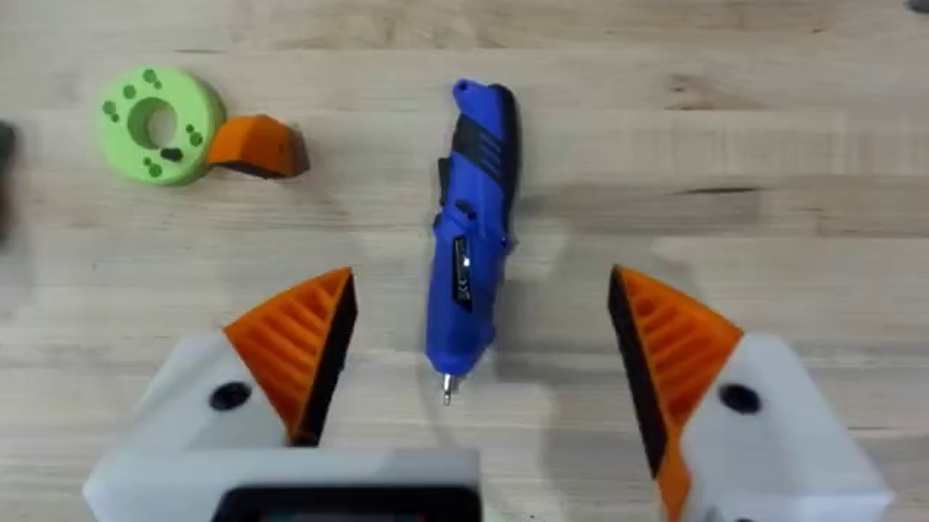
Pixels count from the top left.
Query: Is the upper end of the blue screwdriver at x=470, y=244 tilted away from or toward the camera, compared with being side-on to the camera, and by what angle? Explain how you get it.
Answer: Ends: upper x=492, y=83; lower x=447, y=404
Axis, lower to upper (right, down, forward): x=0.14, y=-0.99, z=0.00
Result: 2° away
